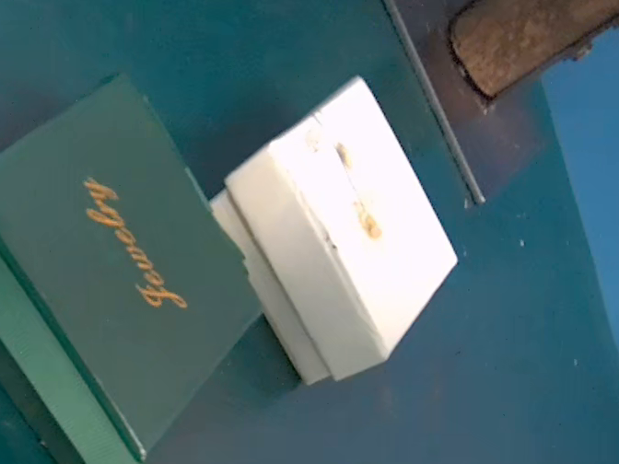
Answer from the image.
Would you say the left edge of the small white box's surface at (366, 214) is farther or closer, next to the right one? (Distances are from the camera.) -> Closer
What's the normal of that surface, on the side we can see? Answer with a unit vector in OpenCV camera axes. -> x=0.79, y=-0.41, z=-0.46
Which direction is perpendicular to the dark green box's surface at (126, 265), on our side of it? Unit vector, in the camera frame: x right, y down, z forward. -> x=0.79, y=-0.41, z=-0.45
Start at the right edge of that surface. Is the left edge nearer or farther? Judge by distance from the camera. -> Nearer
